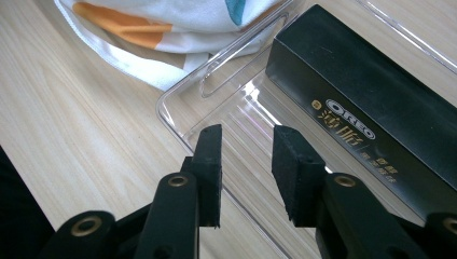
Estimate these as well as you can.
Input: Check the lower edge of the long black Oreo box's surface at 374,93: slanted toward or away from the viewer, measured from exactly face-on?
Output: toward the viewer
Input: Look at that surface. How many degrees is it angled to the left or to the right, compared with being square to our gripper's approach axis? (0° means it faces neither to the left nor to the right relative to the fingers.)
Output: 3 deg to the left
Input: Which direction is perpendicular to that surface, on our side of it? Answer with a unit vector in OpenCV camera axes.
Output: (-0.03, -0.28, -0.96)
